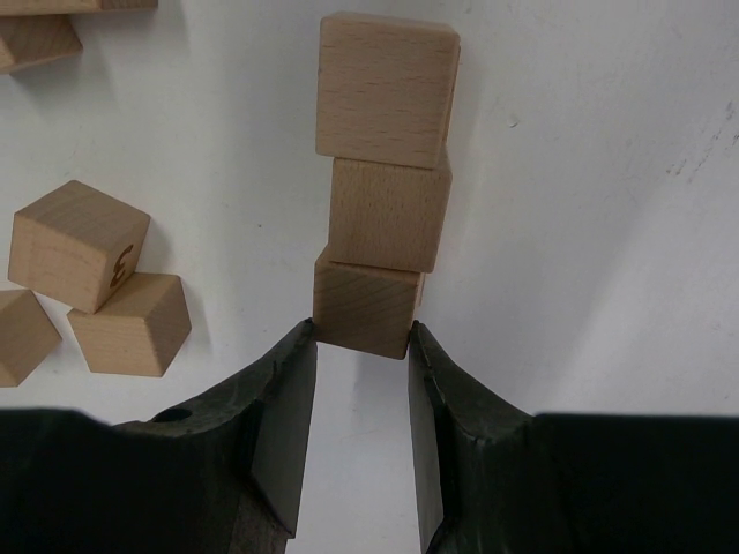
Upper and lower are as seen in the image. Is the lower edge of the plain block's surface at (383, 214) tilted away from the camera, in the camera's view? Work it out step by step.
Normal (right, down, forward): (-0.11, 0.57, -0.82)
Result: Yes.
